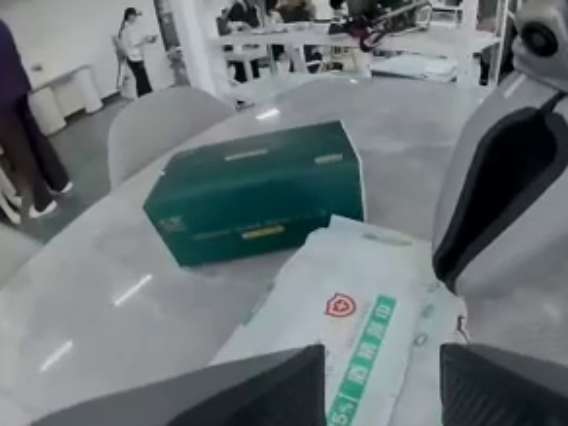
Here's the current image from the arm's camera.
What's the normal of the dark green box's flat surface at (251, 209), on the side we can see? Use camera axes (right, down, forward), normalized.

[0.02, 0.60, -0.80]

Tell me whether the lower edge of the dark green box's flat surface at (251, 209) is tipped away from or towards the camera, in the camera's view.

Away from the camera

